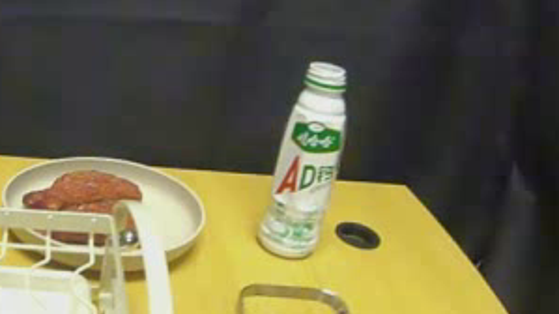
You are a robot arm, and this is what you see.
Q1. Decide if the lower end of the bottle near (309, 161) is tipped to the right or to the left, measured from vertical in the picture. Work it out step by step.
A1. Ends: lower (281, 257); upper (328, 63)
Result: Left

